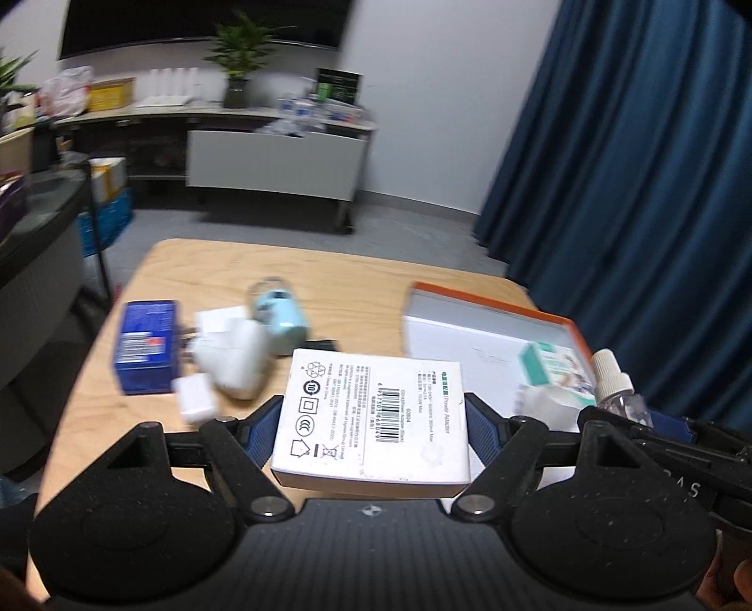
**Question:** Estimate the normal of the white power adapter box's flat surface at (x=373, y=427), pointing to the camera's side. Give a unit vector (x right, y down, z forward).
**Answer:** (0.08, -0.69, -0.72)

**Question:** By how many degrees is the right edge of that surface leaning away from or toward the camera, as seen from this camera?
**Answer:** 4 deg away

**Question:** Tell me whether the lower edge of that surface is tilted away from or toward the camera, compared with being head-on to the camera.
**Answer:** Toward

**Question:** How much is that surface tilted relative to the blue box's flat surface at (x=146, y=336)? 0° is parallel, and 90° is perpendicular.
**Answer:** 14 deg

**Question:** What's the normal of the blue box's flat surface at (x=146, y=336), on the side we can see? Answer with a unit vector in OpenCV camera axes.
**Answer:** (0.26, -0.77, -0.59)

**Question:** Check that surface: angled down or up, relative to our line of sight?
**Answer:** Up

